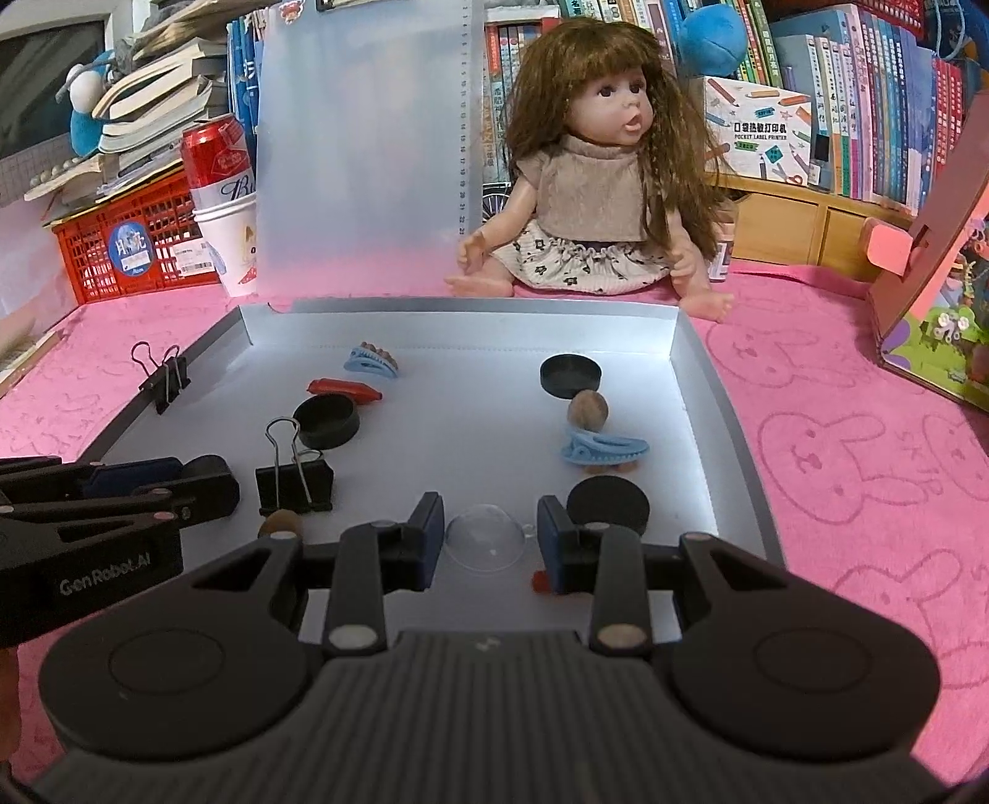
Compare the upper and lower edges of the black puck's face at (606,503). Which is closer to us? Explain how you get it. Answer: Normal (right, down, forward): x=-0.12, y=-0.74, z=-0.66
Result: lower
